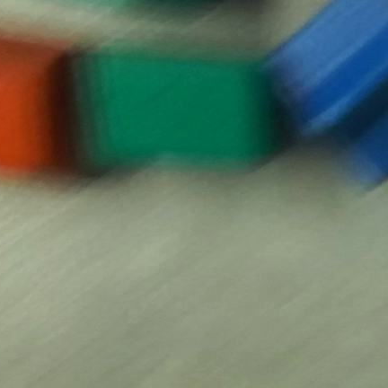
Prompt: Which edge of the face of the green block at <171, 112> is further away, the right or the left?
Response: the left edge

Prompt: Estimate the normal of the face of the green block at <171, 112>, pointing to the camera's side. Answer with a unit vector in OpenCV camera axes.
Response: [-0.25, 0.13, -0.96]

